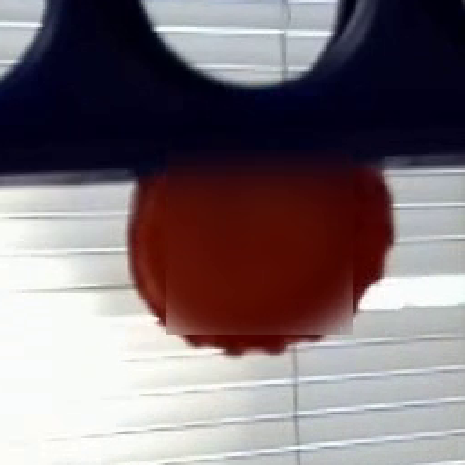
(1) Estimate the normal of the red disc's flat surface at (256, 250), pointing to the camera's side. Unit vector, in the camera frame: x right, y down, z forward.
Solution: (0.15, 0.15, -0.98)
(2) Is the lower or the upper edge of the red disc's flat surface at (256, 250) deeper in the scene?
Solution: Lower
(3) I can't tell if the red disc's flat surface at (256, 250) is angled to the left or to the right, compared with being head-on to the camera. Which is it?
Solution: Right
